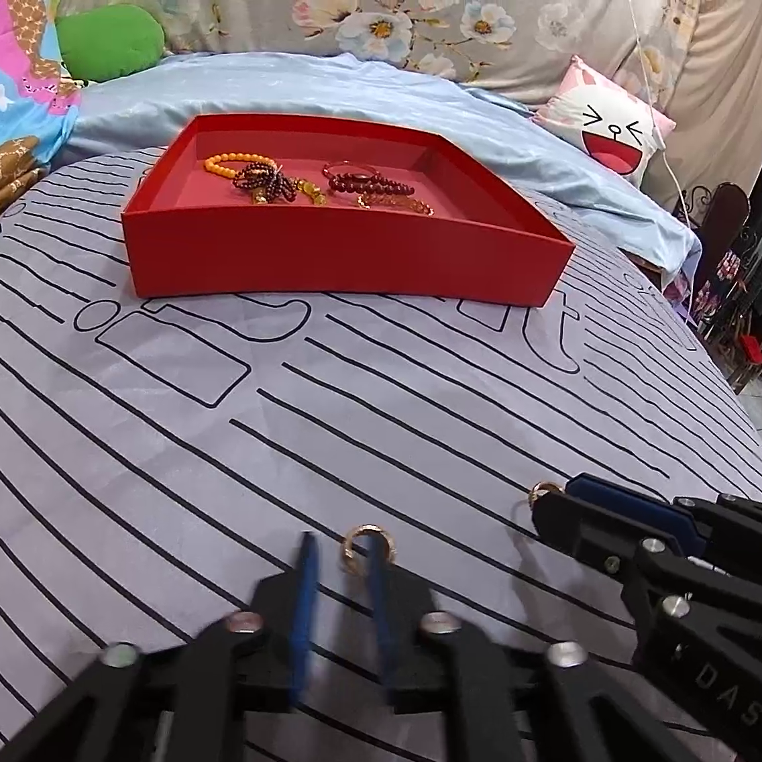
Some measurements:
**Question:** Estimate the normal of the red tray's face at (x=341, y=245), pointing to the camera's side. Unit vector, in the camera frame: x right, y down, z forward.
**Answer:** x=0.21, y=0.77, z=-0.60

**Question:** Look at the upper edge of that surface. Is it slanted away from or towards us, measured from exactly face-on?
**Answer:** Towards

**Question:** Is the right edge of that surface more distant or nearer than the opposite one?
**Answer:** More distant

